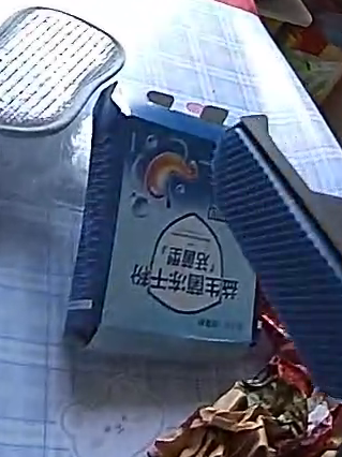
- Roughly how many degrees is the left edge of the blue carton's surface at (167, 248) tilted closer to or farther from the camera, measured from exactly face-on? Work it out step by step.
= Normal (right, down, forward): [0.59, -0.16, -0.79]
Result: 36° closer to the camera
